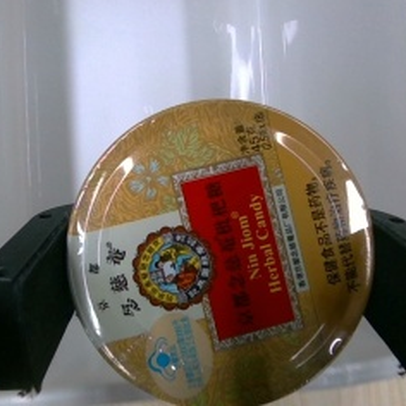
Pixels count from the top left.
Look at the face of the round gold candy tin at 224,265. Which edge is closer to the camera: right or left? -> left
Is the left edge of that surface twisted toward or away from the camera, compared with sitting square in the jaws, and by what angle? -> 2° toward
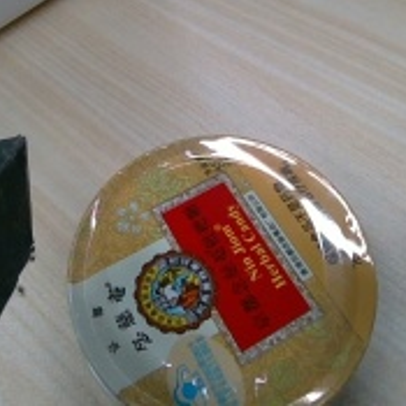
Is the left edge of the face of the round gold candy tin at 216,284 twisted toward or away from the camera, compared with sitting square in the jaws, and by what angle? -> 3° away
